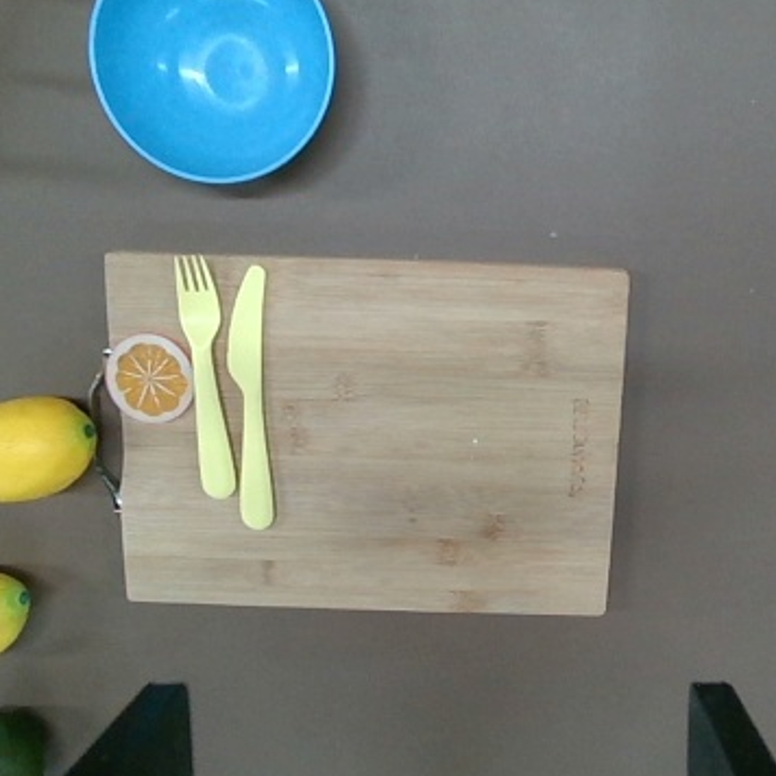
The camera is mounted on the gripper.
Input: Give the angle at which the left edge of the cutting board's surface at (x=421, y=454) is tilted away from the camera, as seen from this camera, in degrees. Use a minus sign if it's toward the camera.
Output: 4
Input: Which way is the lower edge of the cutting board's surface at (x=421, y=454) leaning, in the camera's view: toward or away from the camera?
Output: away
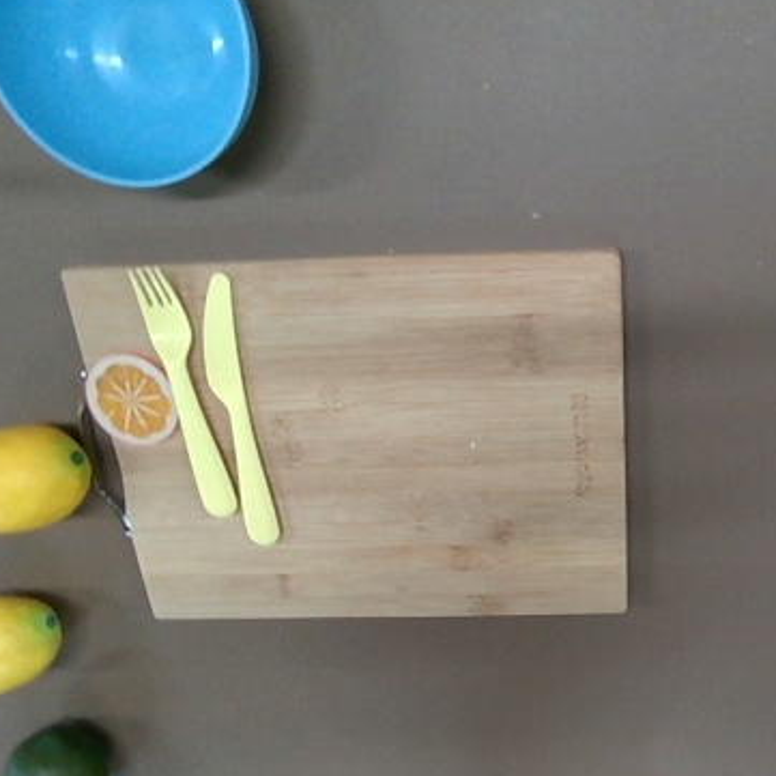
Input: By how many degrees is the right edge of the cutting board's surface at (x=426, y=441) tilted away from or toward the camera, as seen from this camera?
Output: 12° toward
